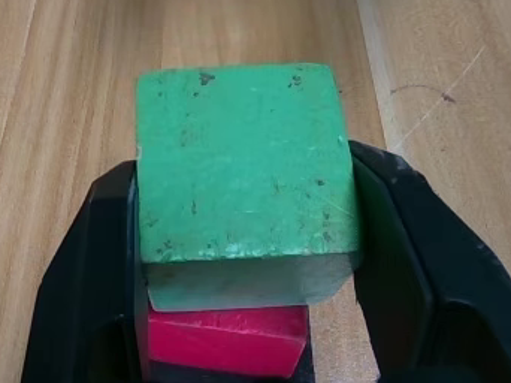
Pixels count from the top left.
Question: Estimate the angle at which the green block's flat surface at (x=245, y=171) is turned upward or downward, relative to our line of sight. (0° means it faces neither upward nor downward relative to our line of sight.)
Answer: up by 25°

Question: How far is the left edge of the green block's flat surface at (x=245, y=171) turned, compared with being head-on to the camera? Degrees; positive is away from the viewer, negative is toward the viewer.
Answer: -5

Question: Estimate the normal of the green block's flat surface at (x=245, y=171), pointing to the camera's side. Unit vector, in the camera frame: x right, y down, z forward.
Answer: x=0.09, y=-0.40, z=-0.91

